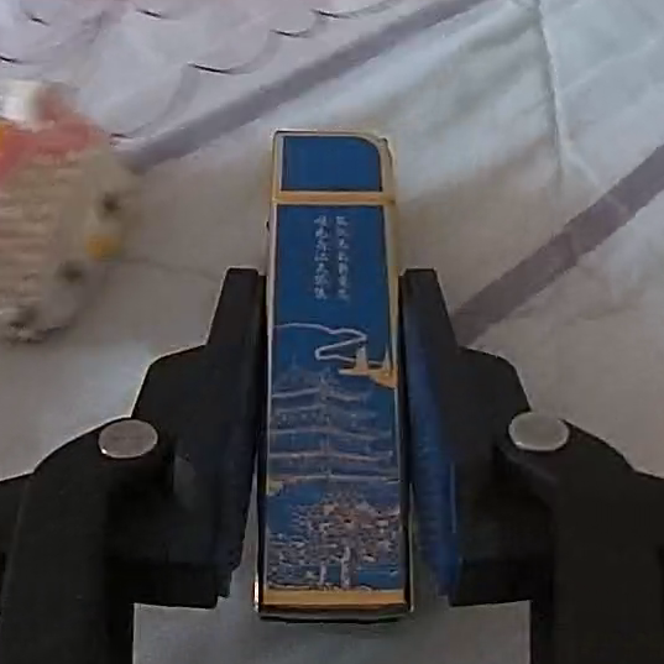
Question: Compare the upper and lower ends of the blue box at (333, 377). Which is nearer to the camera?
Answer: lower

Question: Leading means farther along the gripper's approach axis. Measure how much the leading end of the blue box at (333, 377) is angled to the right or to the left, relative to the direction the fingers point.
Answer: 0 deg

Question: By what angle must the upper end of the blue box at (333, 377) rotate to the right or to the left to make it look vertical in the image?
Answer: 0 deg

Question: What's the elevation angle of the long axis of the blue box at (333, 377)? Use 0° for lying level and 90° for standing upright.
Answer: 1 deg

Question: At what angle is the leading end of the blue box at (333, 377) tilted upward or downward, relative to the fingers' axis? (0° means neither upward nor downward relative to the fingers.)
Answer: 30 deg up

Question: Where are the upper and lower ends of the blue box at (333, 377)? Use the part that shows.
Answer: (331, 130) and (334, 621)

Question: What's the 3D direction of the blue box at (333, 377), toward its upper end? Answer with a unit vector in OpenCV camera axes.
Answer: (-0.01, -0.88, 0.47)

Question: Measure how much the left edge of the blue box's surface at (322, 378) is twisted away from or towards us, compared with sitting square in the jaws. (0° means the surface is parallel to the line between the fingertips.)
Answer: 2 deg towards

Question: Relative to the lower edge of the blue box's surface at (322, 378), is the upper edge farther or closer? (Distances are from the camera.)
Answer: farther

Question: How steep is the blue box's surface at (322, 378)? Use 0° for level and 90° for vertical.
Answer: 5 deg

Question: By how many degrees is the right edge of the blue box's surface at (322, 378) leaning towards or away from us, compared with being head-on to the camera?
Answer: 2 deg away

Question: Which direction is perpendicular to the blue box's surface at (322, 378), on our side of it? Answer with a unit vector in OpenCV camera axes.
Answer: (0.04, -0.47, -0.88)

